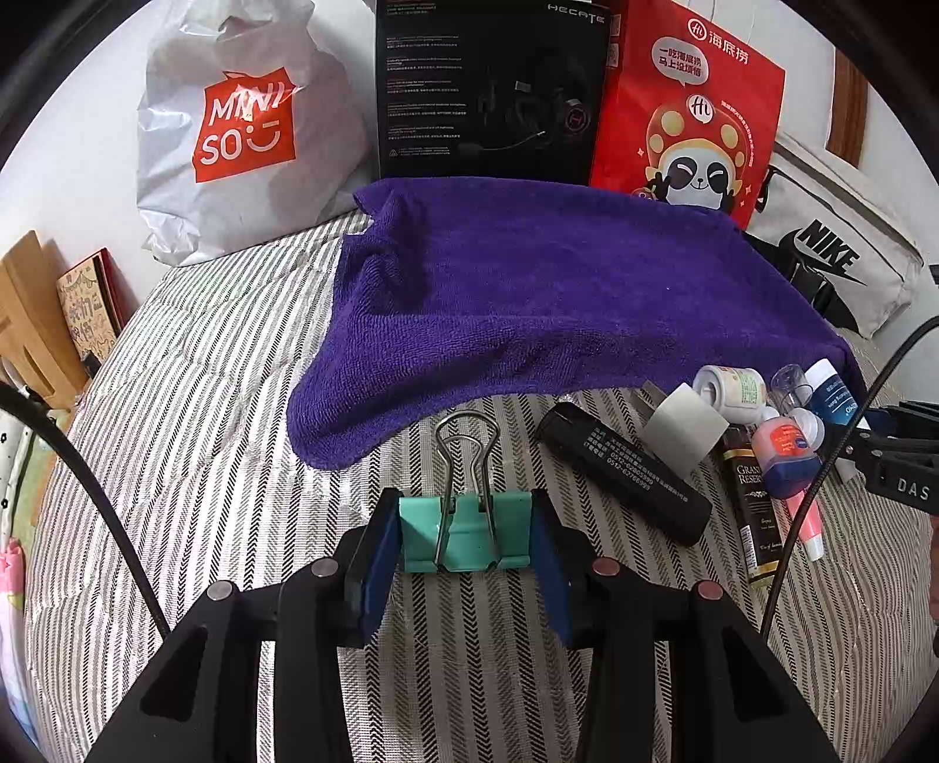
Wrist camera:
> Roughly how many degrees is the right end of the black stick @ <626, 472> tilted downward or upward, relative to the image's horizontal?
Down by 36°
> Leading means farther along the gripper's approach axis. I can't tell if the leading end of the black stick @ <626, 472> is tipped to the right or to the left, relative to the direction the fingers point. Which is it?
Left
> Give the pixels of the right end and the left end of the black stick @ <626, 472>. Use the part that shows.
<705, 531> and <544, 414>
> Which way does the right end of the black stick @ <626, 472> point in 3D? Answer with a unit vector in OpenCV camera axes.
(0.74, 0.52, -0.42)
